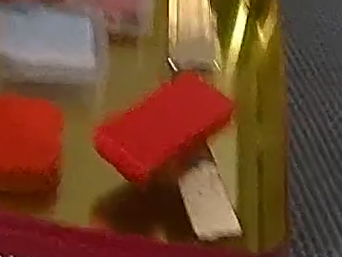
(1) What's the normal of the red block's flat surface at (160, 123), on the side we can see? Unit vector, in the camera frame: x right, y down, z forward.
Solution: (0.13, -0.61, -0.78)
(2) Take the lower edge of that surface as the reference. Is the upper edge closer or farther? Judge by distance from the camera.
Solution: farther
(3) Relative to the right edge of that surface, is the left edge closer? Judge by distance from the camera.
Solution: yep
